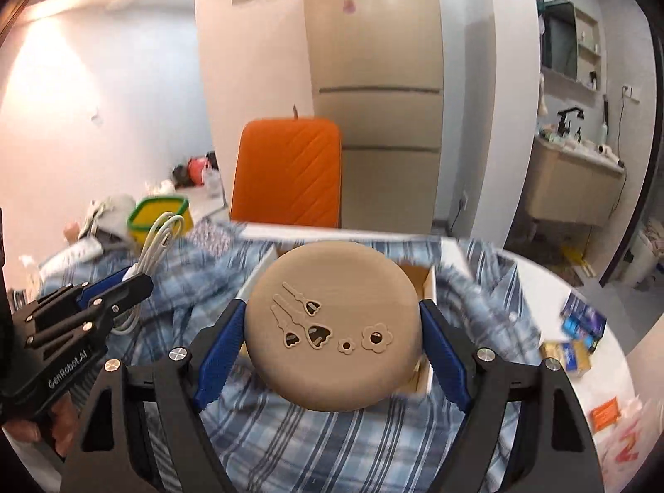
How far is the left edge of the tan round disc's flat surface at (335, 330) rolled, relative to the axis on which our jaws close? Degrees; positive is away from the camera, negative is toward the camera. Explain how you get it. Normal (right, down, forward): (-0.03, -0.52, -0.86)
Line between the fingertips: (1.00, 0.00, 0.00)
Result: 2
